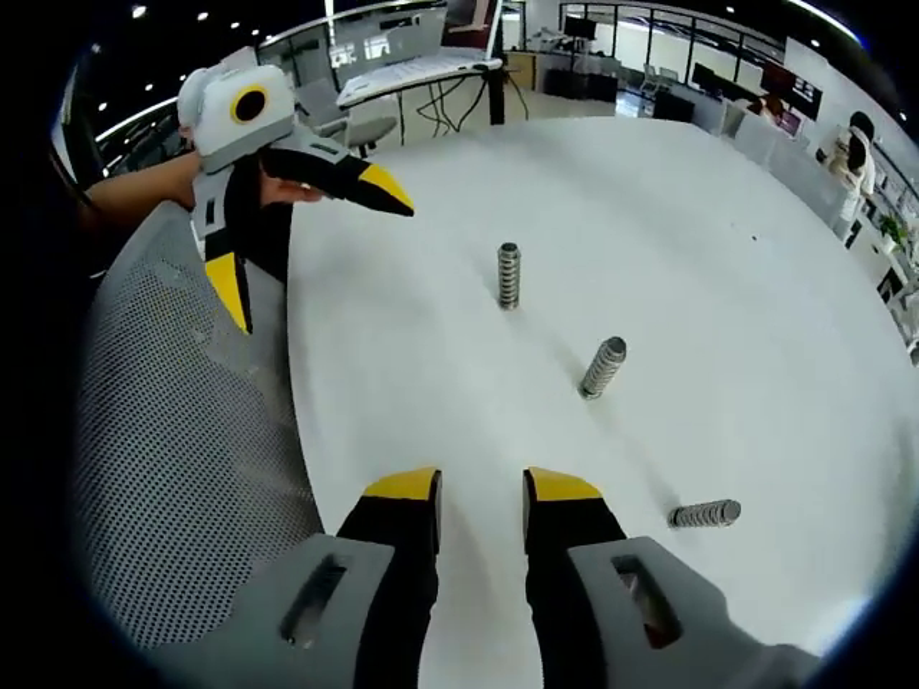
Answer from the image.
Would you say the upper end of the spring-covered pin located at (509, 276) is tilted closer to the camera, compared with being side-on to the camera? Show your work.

Ends: upper (508, 243); lower (509, 309)
Axis, lower to upper (right, down, forward): (-0.14, -0.54, -0.83)
Result: Yep

